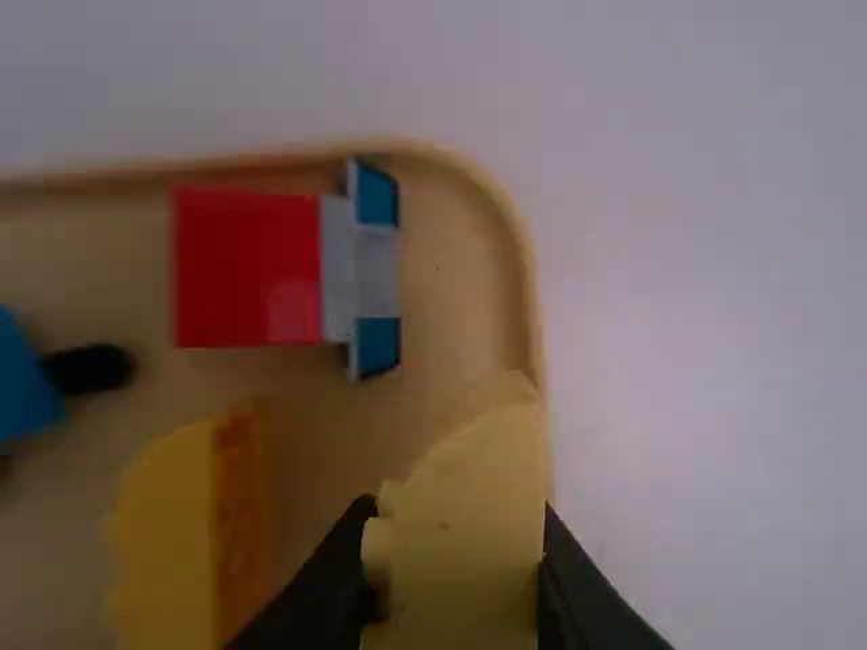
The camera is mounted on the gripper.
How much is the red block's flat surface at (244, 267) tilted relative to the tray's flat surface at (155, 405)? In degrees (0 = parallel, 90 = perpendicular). 23 degrees.
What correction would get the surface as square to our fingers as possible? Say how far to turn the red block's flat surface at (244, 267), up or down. Turn it 23 degrees down.
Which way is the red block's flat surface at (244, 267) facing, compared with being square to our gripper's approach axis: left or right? Right.
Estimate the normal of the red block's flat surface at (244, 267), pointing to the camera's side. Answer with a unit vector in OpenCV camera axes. x=0.37, y=0.04, z=-0.93
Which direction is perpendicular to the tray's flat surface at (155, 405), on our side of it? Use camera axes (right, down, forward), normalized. x=-0.02, y=0.04, z=-1.00
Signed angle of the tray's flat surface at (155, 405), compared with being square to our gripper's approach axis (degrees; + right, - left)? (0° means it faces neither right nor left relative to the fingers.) 0
